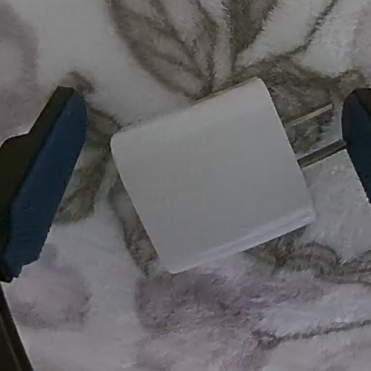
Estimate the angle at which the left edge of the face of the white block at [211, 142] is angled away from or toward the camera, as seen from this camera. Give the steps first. Normal (right, down, forward): [0.02, 0.17, -0.98]
Result: 4 degrees toward the camera
